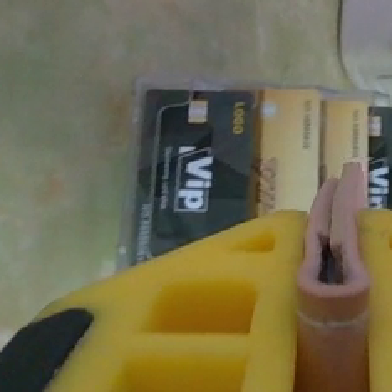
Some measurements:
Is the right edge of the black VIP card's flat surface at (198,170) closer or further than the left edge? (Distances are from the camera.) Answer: closer
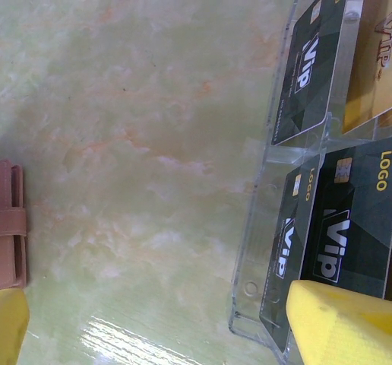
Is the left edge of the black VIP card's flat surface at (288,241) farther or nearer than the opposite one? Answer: farther
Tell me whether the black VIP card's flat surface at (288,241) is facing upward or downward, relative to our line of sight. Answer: up
